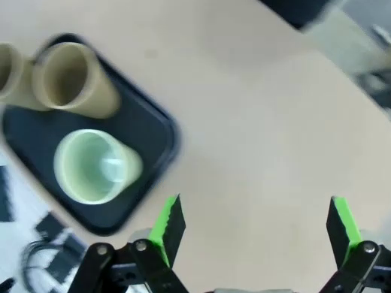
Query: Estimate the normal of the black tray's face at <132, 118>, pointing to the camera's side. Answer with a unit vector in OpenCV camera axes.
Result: (0.01, -0.04, -1.00)
